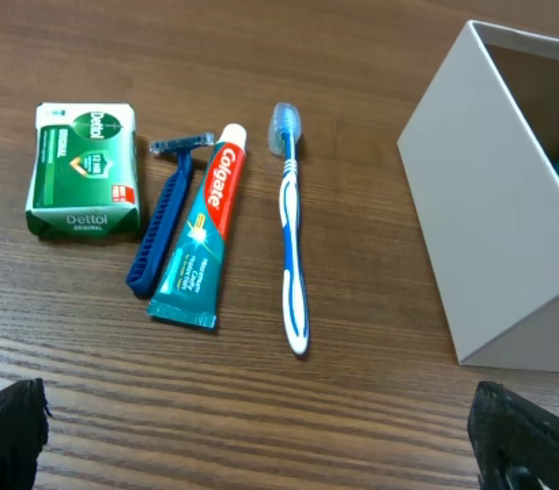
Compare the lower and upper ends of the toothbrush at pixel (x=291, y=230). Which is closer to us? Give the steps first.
Ends: upper (x=282, y=102); lower (x=298, y=356)
Axis, lower to upper (right, down, forward): x=-0.04, y=-0.83, z=0.55
Result: the lower end
